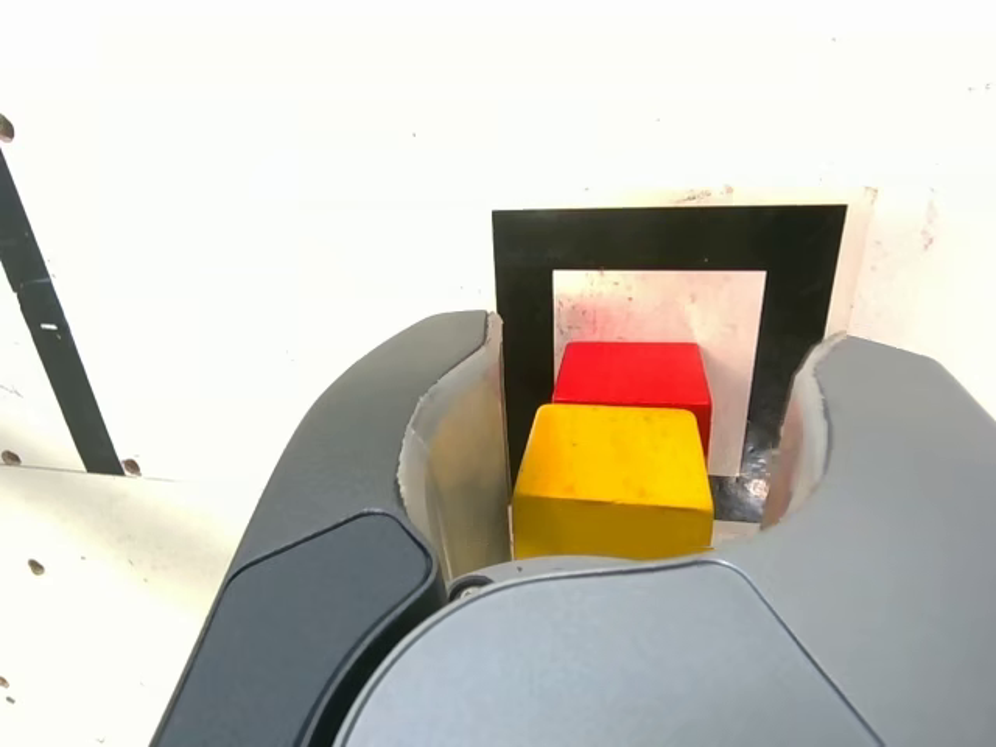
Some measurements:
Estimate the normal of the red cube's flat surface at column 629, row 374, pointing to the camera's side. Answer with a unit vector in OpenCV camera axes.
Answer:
x=-0.06, y=-0.90, z=-0.43
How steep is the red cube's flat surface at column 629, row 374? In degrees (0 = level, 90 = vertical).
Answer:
89°
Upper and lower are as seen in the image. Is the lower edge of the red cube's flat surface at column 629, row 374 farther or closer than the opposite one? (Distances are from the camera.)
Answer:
Closer
